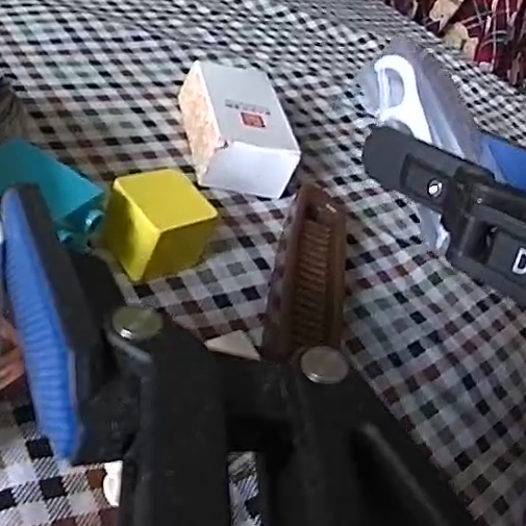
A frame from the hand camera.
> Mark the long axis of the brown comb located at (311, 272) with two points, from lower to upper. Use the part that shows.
(298, 362) and (319, 182)
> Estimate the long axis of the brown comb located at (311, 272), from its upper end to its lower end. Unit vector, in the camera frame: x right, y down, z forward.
x=-0.11, y=0.60, z=-0.79
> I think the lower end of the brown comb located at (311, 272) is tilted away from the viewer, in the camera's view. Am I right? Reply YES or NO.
NO
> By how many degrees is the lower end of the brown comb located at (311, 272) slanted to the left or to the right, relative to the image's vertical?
left by 7 degrees
